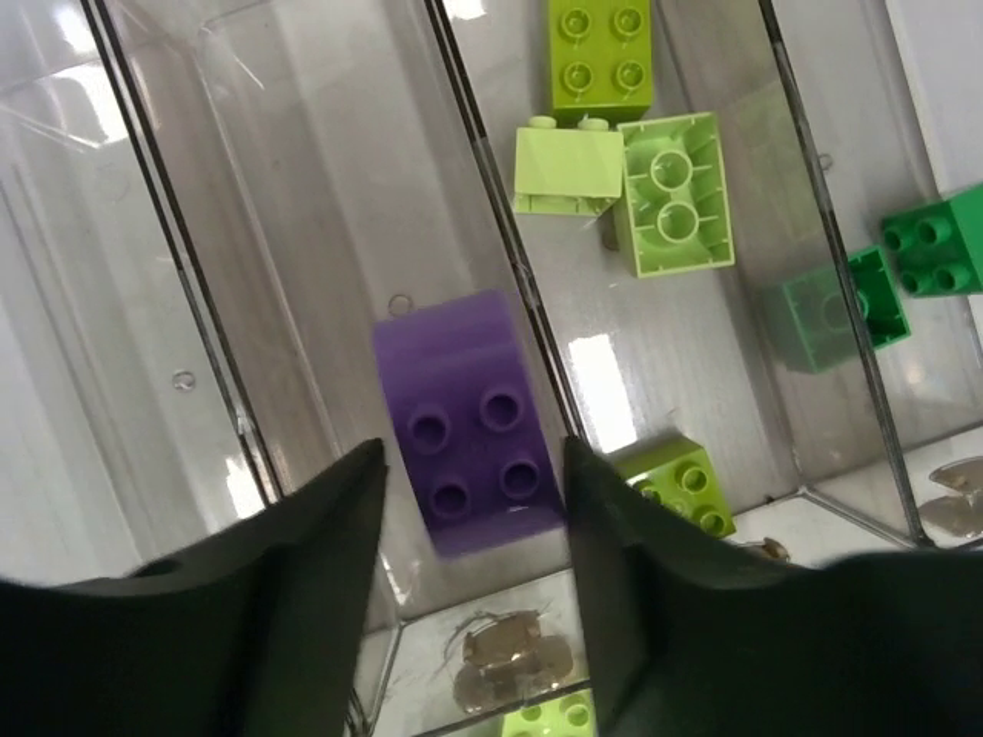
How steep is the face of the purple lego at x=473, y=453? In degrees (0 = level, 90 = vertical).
2 degrees
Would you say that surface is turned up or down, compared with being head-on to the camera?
down
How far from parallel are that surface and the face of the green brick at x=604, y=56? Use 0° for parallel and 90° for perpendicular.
3 degrees
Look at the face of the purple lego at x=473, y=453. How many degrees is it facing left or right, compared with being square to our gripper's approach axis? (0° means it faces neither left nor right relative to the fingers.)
3 degrees right
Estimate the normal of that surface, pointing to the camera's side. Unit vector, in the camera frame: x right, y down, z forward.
(0.03, 0.09, -1.00)
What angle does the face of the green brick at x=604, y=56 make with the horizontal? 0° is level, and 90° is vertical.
1 degree
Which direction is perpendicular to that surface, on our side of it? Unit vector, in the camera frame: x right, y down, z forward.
(-0.01, 0.07, -1.00)
